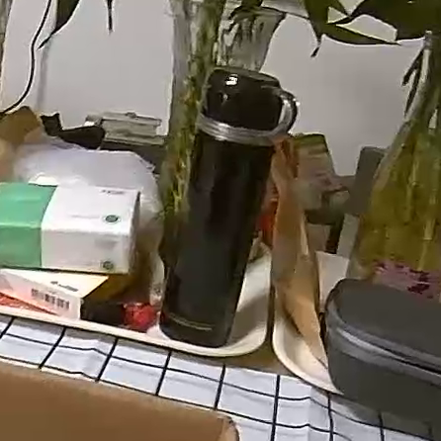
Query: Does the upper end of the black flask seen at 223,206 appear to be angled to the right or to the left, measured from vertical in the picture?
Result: Right
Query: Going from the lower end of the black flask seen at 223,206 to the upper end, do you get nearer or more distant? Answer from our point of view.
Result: Nearer
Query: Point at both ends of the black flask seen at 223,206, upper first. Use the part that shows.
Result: 253,71 and 191,343
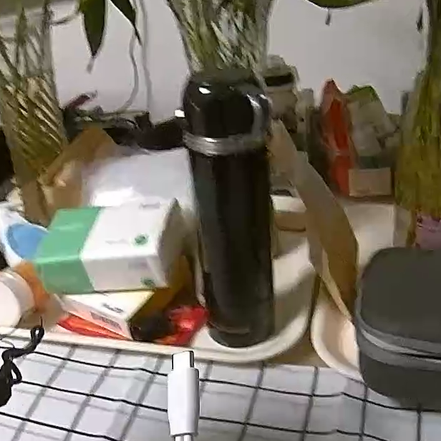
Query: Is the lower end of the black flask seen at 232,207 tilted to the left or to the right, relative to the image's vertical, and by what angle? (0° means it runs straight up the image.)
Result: Right by 4 degrees
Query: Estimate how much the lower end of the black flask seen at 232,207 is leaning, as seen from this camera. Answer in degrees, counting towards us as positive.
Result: -30
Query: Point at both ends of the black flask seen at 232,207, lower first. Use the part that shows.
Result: 241,347 and 221,69
